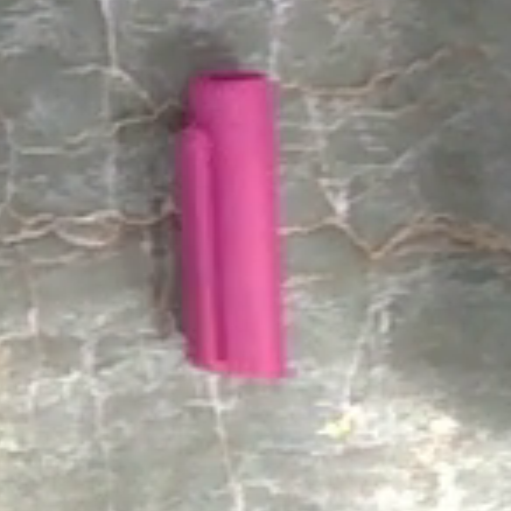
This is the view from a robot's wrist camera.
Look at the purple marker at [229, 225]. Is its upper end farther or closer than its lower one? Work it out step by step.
Ends: upper [225, 74]; lower [234, 377]
Axis, lower to upper (right, down, forward): x=-0.03, y=-0.97, z=-0.25
Result: Closer.

